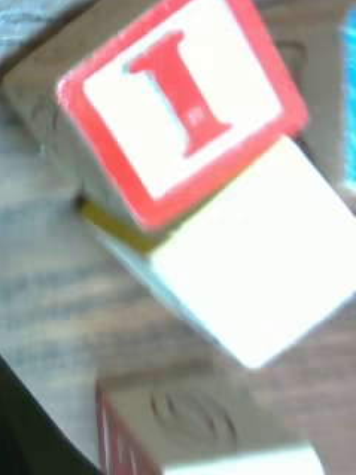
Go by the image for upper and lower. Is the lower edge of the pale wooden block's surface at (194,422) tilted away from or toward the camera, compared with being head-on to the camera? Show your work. Normal (right, down, forward): (-0.03, -0.95, -0.33)
Result: Toward.
